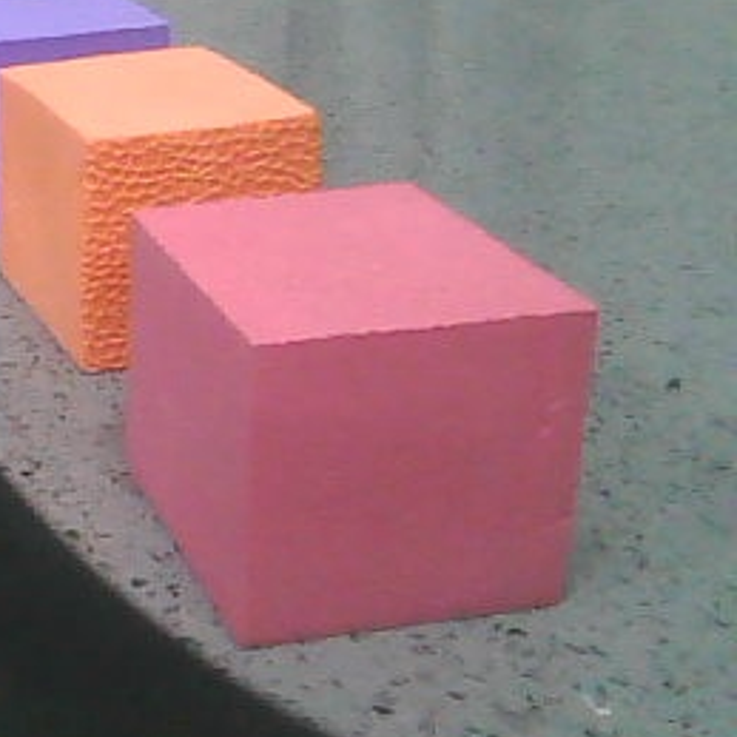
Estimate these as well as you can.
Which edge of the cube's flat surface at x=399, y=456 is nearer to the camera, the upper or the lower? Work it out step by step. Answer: Normal (right, down, forward): [0.41, 0.46, -0.78]
Result: The upper edge.
